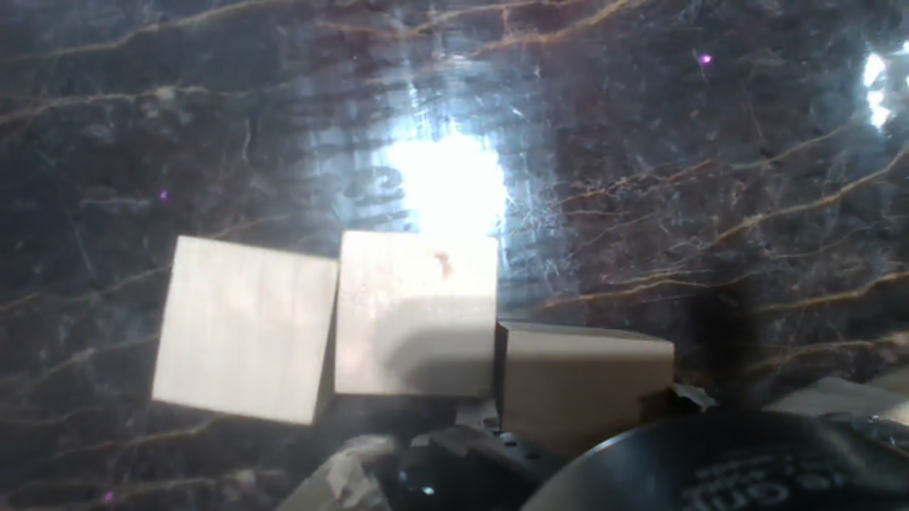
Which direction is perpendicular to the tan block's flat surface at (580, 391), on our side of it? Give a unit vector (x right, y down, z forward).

[0.00, 0.03, -1.00]

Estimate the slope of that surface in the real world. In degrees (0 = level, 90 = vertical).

2°.

